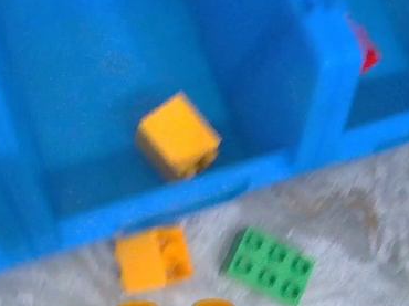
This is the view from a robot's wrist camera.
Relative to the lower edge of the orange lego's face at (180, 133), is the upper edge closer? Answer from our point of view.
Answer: nope
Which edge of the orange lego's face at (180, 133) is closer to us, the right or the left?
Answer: left
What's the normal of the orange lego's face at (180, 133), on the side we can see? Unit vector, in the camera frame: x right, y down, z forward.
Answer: (0.24, -0.27, -0.93)
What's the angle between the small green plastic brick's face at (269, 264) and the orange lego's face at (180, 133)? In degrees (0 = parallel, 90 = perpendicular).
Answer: 3 degrees
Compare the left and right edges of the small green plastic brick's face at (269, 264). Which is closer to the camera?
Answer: left
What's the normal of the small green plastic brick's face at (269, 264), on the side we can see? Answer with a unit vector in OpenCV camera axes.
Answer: (0.21, -0.30, -0.93)
